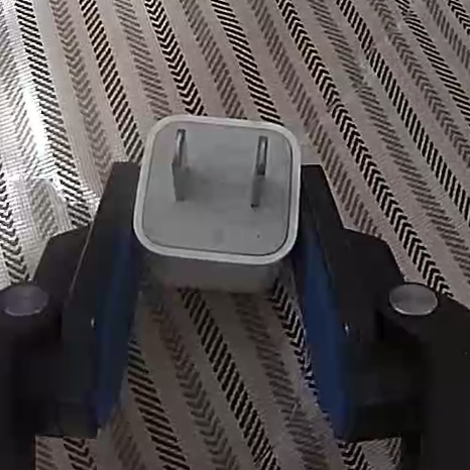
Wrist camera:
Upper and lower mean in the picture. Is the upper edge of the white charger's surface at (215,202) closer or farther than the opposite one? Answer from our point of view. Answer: farther
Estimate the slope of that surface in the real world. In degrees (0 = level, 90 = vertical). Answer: 4°
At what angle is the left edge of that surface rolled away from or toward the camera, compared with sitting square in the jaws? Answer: toward by 2°
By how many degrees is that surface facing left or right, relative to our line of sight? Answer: right by 3°
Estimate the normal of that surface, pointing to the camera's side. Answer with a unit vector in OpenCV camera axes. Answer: [0.07, -0.20, -0.98]
